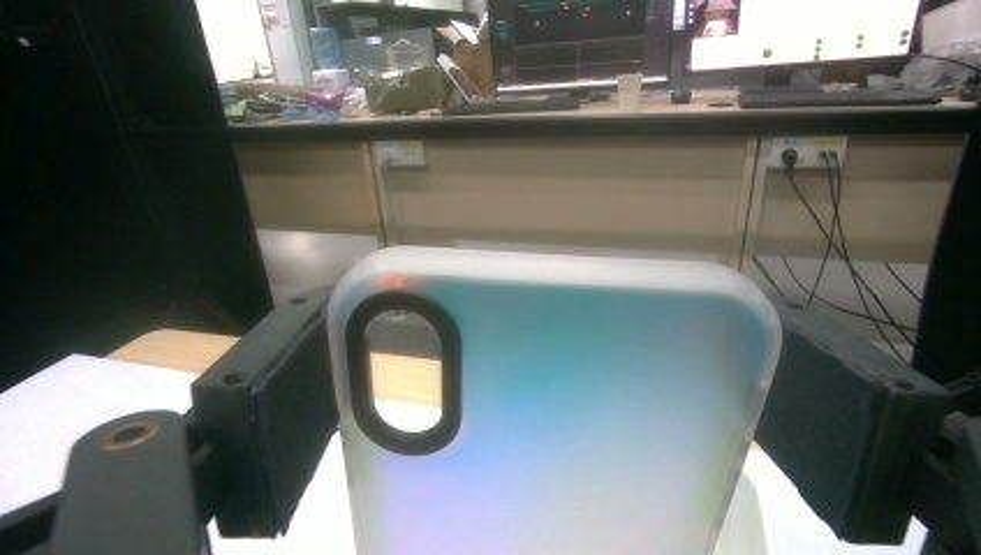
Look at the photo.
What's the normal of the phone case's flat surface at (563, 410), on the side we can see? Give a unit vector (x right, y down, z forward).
x=-0.04, y=0.36, z=-0.93
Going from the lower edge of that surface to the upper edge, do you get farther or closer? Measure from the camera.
closer
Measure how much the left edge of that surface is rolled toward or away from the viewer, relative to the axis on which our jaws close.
away from the viewer by 2 deg
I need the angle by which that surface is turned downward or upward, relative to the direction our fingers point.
downward by 3 deg
